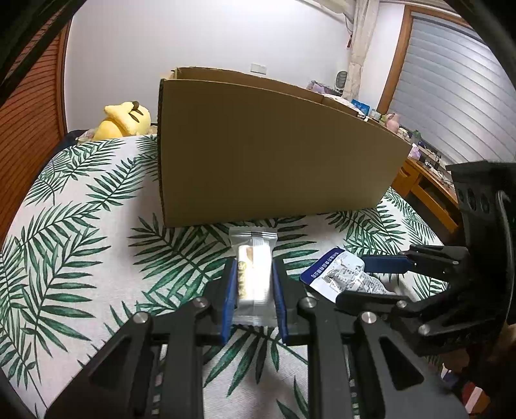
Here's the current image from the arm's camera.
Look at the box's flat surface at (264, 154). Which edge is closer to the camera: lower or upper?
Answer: upper
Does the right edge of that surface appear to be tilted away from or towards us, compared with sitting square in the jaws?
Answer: away
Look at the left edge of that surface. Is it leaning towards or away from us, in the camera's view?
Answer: towards
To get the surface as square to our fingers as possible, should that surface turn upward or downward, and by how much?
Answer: turn it 33 deg up
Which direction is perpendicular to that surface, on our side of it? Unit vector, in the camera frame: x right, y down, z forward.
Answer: (0.33, 0.70, -0.63)
